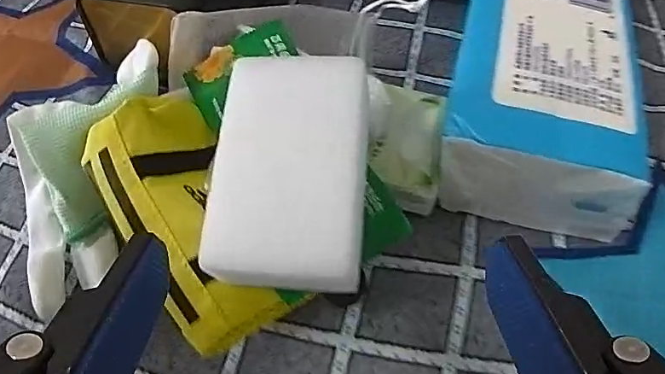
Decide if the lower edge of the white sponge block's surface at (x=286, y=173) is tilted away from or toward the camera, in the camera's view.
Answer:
Toward the camera
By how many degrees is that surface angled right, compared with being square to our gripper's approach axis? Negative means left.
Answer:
-17
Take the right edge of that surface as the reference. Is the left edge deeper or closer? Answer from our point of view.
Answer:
Deeper
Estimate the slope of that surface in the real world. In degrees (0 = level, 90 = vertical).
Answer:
17°
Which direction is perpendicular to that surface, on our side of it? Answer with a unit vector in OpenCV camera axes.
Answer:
[-0.21, -0.29, -0.93]
